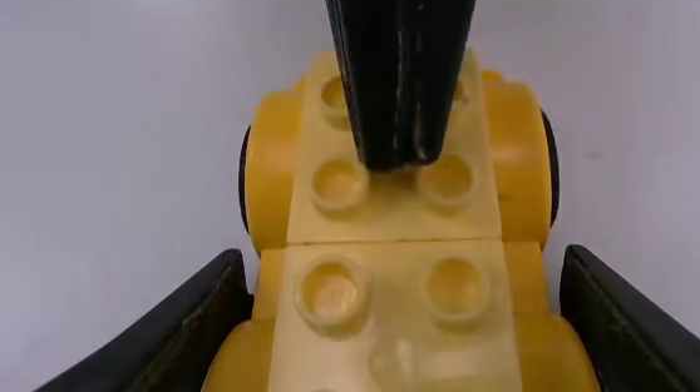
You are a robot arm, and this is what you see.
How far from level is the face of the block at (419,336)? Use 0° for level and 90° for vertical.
1 degree.
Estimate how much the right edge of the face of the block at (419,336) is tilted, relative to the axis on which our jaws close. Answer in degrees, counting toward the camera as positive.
2
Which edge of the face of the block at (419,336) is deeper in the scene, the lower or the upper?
Upper.
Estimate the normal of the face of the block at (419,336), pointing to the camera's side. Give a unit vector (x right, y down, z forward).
x=-0.13, y=-0.40, z=-0.91
